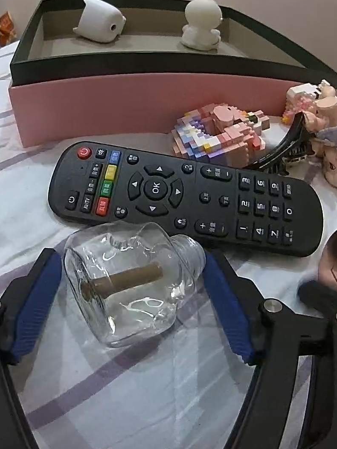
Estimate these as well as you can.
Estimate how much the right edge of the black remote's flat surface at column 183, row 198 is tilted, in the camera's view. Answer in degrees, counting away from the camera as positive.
9
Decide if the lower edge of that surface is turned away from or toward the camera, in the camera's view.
Toward the camera
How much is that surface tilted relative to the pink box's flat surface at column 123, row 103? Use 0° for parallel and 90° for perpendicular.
76 degrees
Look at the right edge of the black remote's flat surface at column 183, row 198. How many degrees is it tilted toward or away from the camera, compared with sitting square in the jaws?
Toward the camera by 3 degrees
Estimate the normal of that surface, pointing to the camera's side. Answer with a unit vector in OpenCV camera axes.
x=0.10, y=-0.32, z=-0.94
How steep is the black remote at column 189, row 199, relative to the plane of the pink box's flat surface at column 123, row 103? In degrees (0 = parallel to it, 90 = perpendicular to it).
27 degrees
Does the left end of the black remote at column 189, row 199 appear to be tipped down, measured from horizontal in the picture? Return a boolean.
False
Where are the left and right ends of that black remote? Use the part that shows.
column 53, row 169 and column 323, row 229
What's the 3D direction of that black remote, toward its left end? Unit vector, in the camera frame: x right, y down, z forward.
x=-0.97, y=-0.23, z=-0.02
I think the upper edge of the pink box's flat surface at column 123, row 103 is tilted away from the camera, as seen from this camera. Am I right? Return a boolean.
False
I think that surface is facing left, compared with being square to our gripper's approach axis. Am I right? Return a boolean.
False
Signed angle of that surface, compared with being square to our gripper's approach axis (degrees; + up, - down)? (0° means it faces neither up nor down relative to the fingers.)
-33
